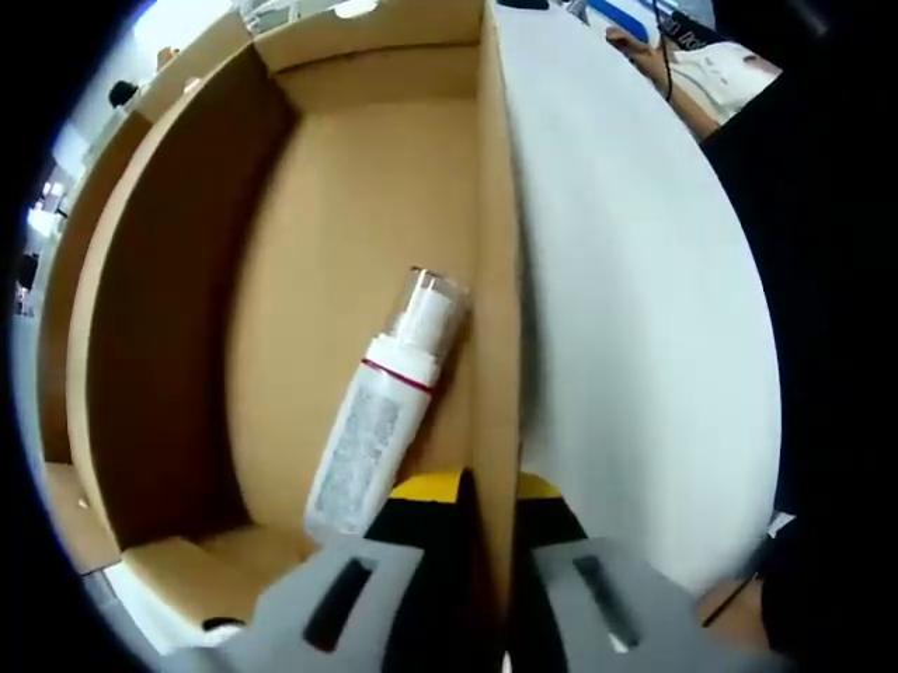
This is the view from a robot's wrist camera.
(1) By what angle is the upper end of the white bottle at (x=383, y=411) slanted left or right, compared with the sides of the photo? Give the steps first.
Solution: Ends: upper (x=450, y=279); lower (x=323, y=544)
Result: right by 26°
